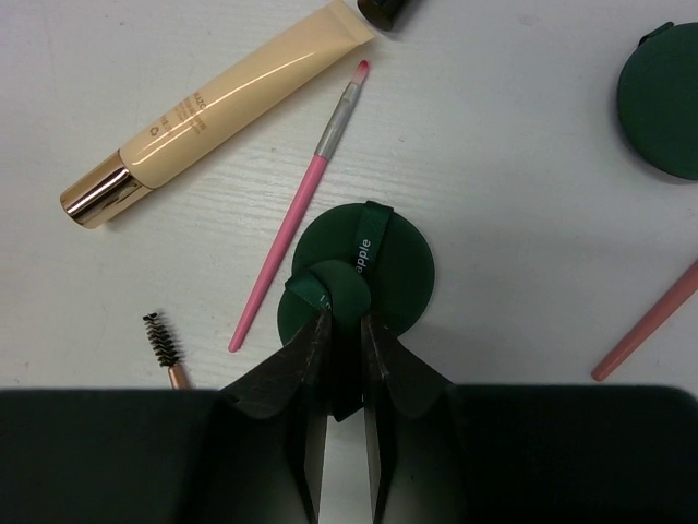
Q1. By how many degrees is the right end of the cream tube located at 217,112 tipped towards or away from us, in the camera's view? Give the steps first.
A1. Ends: right 359,8; left 73,220
Axis, left to right (right, down, forward): (0.82, -0.57, -0.05)
Result: Towards us by 6 degrees.

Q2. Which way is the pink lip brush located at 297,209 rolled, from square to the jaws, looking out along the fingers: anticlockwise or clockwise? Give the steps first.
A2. Ends: upper 366,62; lower 231,352
Axis, lower to upper (right, down, forward): (0.43, -0.90, -0.09)
Fingers: (0.00, -0.76, 0.65)
Result: Clockwise.

